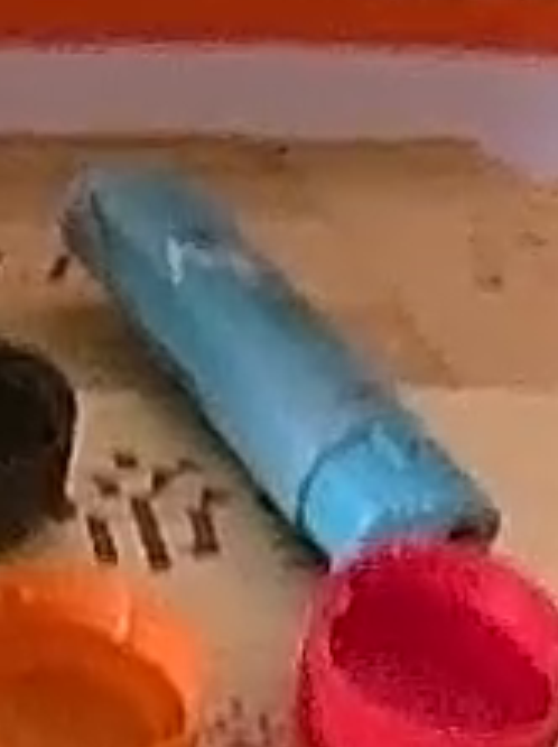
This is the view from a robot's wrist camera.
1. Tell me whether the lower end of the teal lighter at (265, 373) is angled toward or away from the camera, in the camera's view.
Toward
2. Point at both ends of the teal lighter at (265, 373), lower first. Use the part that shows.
(442, 576) and (82, 175)
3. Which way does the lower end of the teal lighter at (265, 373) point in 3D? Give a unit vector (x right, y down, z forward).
(0.49, 0.55, -0.68)
